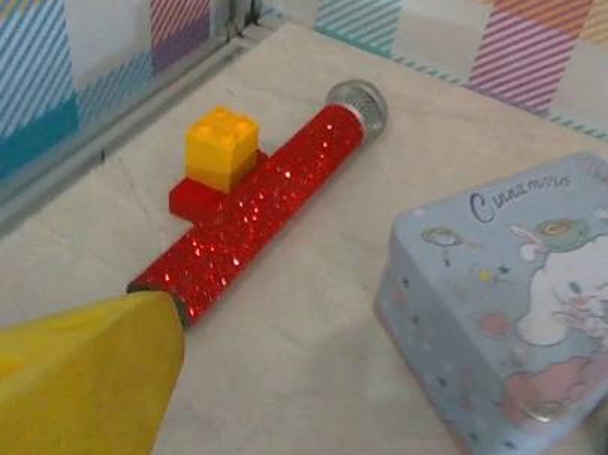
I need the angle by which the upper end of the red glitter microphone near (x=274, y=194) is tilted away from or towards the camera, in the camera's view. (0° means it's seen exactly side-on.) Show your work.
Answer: Ends: upper (x=376, y=90); lower (x=156, y=315)
Axis, lower to upper (right, down, forward): [0.53, -0.64, 0.56]
Result: 37 degrees away.
